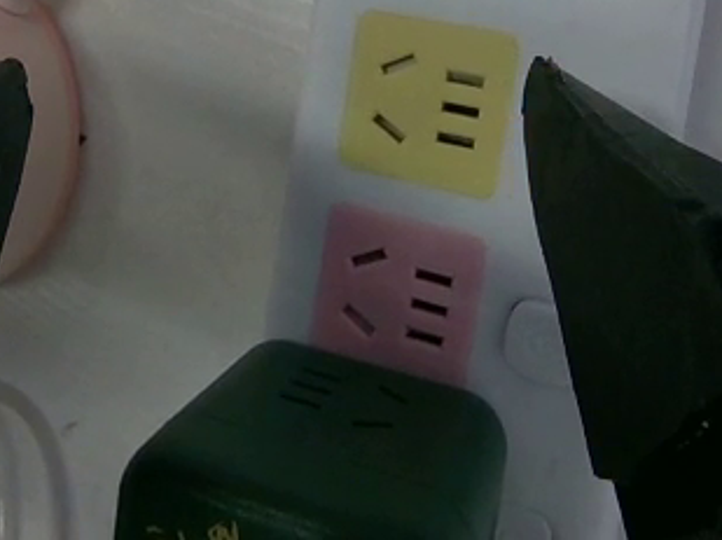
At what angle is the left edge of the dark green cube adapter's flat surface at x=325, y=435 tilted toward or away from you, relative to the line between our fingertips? Toward by 7°
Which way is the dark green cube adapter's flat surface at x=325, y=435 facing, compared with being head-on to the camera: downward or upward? Up
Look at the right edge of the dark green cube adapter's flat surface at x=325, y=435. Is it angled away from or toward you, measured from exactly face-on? Away
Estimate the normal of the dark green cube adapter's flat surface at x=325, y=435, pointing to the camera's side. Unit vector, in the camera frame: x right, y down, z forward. (0.14, -0.93, -0.33)
